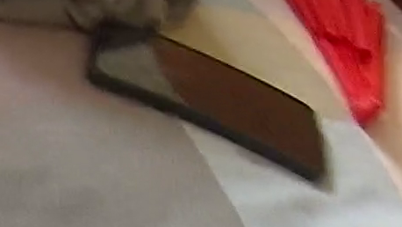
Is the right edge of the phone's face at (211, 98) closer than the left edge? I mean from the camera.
No.

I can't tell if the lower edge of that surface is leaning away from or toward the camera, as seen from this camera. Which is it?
Toward.

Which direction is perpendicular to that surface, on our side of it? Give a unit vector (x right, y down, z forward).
[0.43, -0.71, -0.56]

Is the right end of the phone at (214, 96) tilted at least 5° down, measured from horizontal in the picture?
Yes.

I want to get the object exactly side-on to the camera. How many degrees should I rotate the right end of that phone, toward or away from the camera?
Turn it toward the camera by 11°.

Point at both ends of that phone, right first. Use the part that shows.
(331, 161) and (91, 43)

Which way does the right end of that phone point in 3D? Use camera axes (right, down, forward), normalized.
[0.90, 0.41, 0.18]

